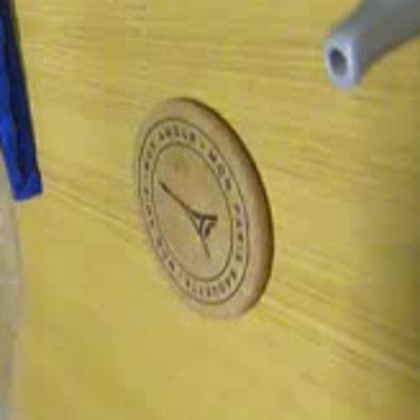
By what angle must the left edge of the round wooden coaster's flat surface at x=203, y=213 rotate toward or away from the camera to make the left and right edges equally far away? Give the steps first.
Normal (right, down, forward): (-0.81, 0.27, -0.52)
Result: turn it 58 degrees toward the camera
